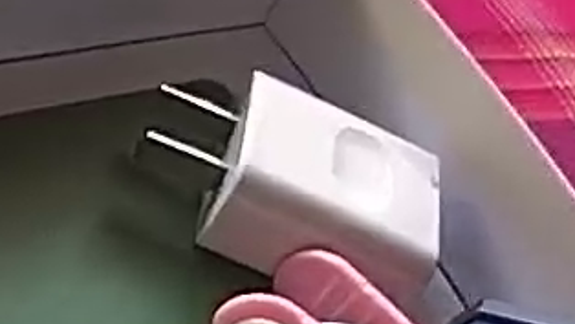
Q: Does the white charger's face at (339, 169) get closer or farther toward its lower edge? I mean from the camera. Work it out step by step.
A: Normal (right, down, forward): (0.45, -0.63, -0.63)
Result: closer
